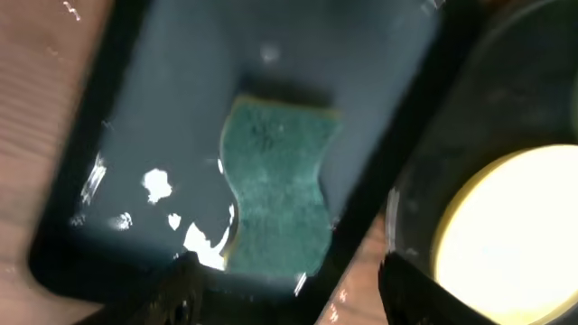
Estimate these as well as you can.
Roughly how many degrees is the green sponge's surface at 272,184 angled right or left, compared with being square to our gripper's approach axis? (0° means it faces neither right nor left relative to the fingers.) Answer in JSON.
{"direction": "right", "degrees": 12}

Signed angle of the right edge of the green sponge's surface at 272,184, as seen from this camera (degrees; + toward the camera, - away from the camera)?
-9

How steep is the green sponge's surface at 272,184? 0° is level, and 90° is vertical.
3 degrees

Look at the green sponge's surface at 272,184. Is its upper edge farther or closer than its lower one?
closer

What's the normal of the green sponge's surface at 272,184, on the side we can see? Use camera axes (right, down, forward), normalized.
x=0.19, y=0.33, z=-0.93

